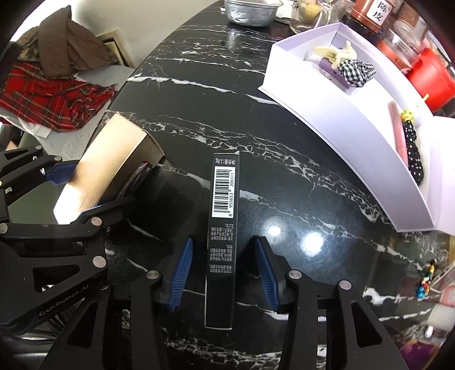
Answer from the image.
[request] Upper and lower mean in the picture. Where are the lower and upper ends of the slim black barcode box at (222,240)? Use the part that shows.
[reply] (219,329) and (226,151)
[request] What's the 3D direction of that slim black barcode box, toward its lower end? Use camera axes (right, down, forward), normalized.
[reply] [-0.04, 0.97, -0.25]
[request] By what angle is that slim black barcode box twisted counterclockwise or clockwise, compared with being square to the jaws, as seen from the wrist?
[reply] CW by 2 degrees
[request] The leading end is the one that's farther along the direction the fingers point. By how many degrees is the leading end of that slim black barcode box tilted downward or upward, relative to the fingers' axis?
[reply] Up by 64 degrees
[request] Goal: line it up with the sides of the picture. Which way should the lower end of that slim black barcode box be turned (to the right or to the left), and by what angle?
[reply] Turn it right by 2 degrees
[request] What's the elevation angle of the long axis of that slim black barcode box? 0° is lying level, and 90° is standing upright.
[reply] 1 degree
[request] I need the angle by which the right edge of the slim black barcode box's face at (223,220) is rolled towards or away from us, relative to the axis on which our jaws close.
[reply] Towards by 2 degrees
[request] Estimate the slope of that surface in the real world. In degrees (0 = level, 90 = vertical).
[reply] 1 degree
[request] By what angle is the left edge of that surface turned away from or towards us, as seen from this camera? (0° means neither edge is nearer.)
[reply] Away by 1 degree
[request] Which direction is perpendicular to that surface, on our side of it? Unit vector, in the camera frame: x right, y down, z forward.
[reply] [0.00, -0.23, -0.97]
